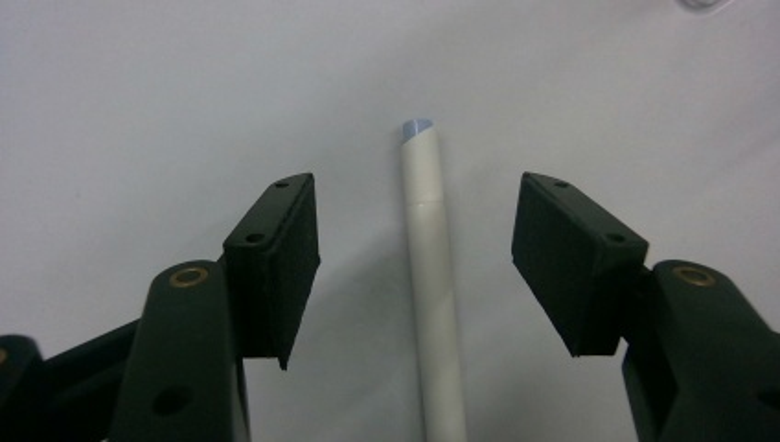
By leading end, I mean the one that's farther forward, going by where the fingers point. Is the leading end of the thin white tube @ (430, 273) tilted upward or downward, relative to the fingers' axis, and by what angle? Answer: Up by 68°.
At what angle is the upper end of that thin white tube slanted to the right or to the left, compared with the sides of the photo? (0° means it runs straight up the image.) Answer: Left by 5°.
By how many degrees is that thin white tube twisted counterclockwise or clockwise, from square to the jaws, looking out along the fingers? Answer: CCW by 5°.
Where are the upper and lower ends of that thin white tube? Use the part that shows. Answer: (417, 120) and (445, 441)
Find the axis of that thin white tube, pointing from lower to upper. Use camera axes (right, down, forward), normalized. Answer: [-0.08, -0.99, 0.08]
